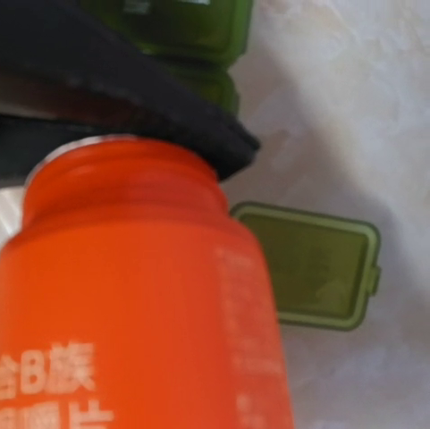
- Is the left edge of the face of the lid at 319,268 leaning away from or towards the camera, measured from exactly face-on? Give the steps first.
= Normal (right, down, forward): (0.12, 0.03, -0.99)
Result: towards the camera
